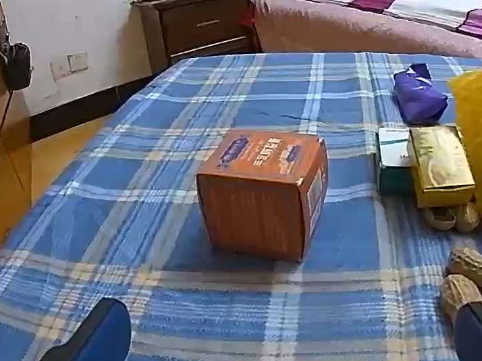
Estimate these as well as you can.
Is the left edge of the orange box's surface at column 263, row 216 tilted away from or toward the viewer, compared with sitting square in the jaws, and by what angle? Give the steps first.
Normal (right, down, forward): (-0.37, 0.50, -0.78)
Line between the fingertips: (0.99, 0.01, -0.11)
Result: 16° away
